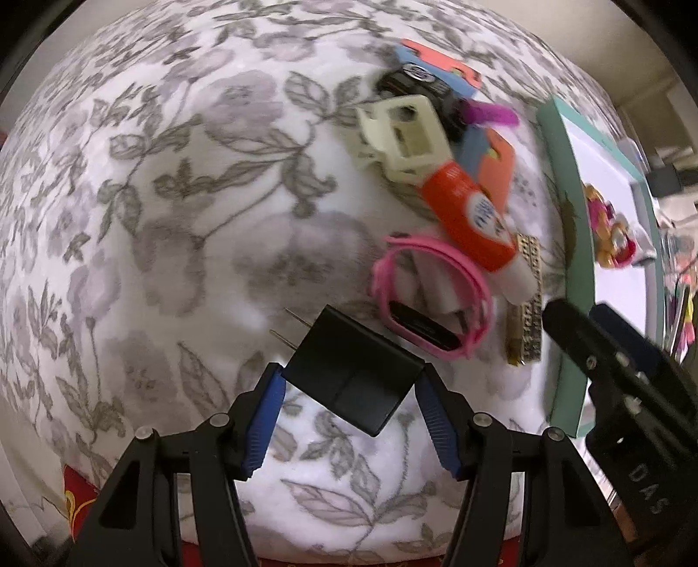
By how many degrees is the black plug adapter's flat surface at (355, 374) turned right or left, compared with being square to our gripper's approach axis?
left by 3 deg
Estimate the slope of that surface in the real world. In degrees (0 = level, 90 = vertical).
9 deg
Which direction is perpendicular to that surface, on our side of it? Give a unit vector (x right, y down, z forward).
(-0.03, -0.18, -0.98)
